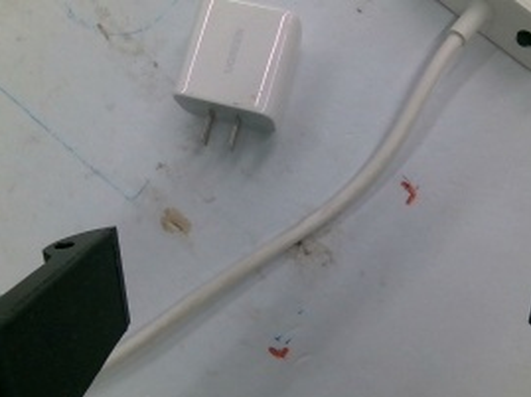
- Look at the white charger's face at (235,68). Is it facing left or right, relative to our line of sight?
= Left
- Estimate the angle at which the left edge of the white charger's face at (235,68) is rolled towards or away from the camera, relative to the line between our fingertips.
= Away from the camera by 2°
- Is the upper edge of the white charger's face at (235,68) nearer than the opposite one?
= No
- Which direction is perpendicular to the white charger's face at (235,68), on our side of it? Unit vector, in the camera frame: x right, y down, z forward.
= (-0.09, -0.16, -0.98)
